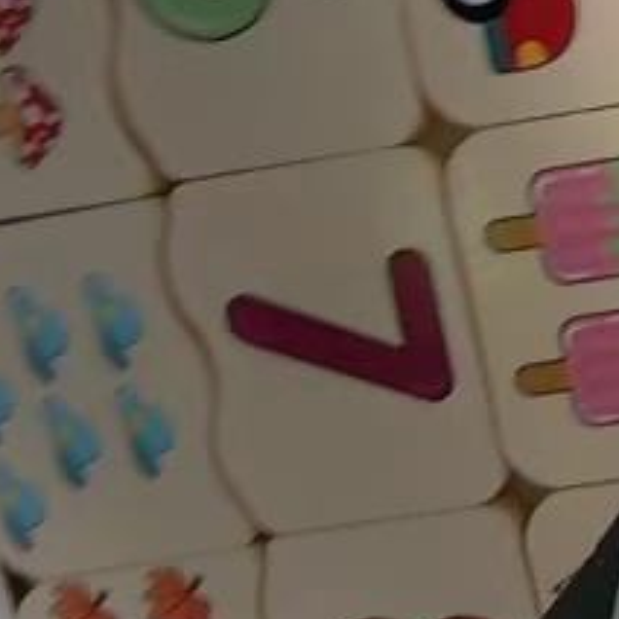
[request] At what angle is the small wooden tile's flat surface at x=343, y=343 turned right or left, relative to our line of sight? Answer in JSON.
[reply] {"direction": "left", "degrees": 24}
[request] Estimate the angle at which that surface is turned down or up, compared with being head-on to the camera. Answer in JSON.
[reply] {"direction": "down", "degrees": 13}
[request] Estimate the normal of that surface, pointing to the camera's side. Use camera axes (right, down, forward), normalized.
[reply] (-0.42, 0.18, -0.89)
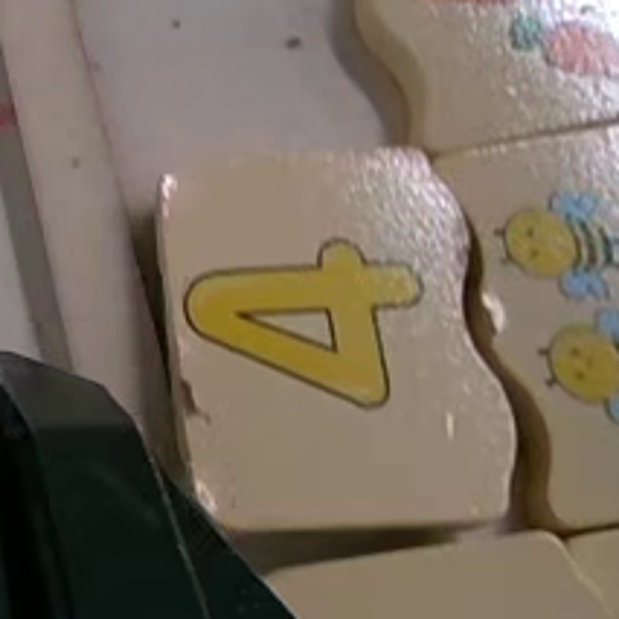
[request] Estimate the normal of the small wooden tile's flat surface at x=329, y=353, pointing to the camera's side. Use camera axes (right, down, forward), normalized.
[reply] (0.19, -0.34, -0.92)
